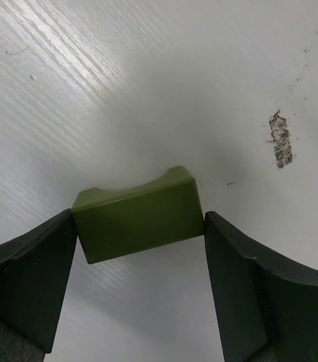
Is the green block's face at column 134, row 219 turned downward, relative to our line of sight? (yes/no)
Yes.
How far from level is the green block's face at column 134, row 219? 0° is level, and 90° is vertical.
2 degrees.
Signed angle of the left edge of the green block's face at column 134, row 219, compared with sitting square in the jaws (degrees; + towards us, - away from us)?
3
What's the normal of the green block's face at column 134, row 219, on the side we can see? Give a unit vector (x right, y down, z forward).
(0.07, 0.24, -0.97)
